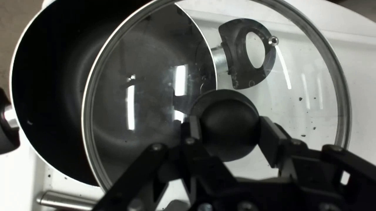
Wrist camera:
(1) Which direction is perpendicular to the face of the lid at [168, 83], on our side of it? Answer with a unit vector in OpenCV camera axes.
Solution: x=0.09, y=0.06, z=-0.99
